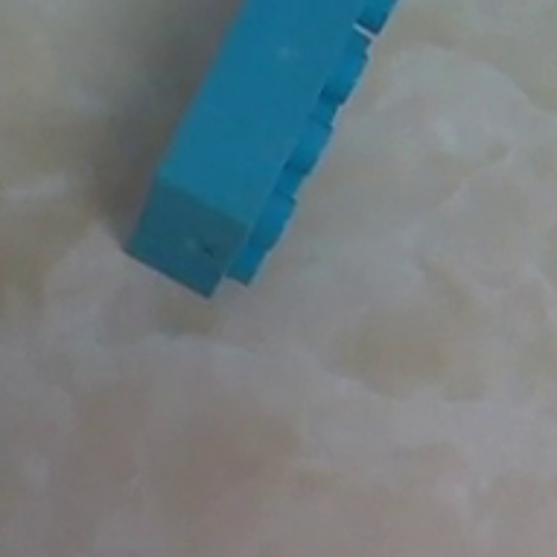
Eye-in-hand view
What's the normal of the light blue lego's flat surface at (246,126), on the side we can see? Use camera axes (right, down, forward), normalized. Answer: x=0.27, y=-0.38, z=-0.88
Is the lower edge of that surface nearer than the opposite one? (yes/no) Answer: yes
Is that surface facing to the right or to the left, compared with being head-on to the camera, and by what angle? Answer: right by 16°
